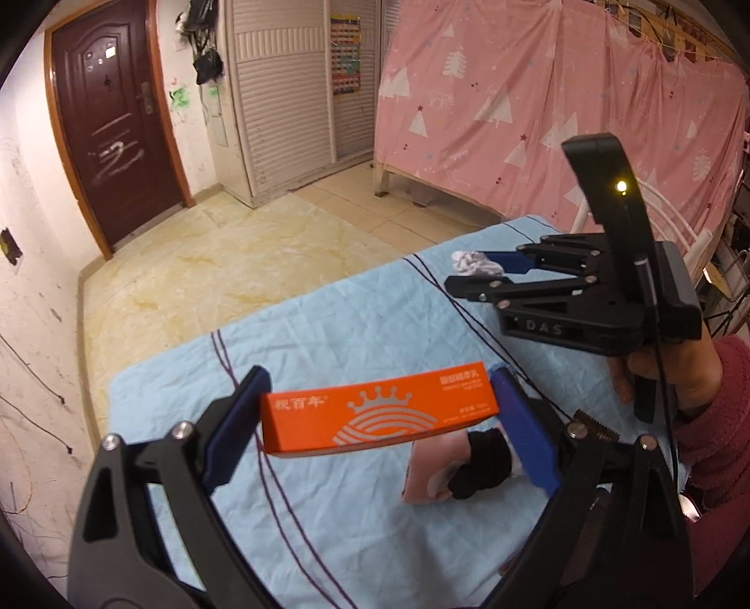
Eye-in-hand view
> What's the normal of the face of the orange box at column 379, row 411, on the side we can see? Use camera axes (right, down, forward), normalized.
x=0.05, y=-0.56, z=-0.83
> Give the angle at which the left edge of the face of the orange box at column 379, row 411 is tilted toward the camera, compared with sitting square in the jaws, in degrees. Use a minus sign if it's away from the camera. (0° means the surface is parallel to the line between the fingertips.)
3
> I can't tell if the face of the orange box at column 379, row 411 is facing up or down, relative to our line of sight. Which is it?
Up
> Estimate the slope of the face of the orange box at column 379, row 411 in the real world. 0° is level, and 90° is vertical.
8°
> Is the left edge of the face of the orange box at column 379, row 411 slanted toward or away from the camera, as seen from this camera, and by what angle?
Toward by 3°
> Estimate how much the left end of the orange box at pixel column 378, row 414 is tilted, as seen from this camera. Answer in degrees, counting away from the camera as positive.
-6
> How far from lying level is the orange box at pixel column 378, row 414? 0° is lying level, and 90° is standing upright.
0°
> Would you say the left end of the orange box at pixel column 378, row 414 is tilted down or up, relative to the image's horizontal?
Down
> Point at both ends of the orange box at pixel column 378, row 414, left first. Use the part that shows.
column 261, row 428 and column 493, row 387
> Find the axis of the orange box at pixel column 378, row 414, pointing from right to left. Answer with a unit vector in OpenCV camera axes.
x=-0.98, y=0.13, z=-0.14
